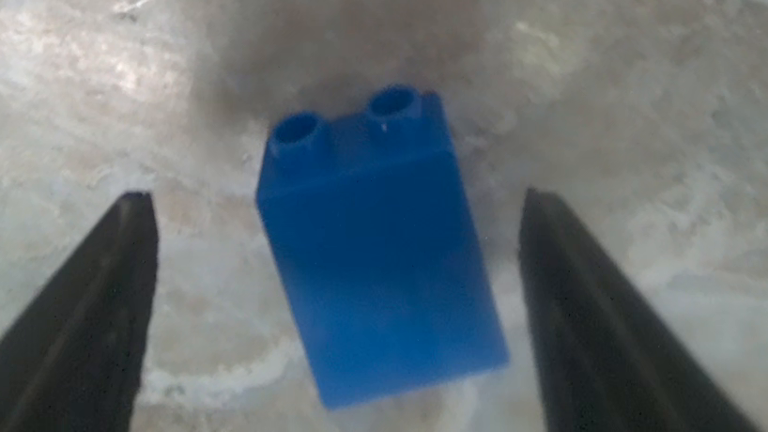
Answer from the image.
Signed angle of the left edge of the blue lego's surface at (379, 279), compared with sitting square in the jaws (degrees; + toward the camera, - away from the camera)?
-2
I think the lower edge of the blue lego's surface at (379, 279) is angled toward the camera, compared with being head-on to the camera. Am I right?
No.
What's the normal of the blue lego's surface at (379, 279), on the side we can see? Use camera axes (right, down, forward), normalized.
[0.03, 0.61, -0.79]
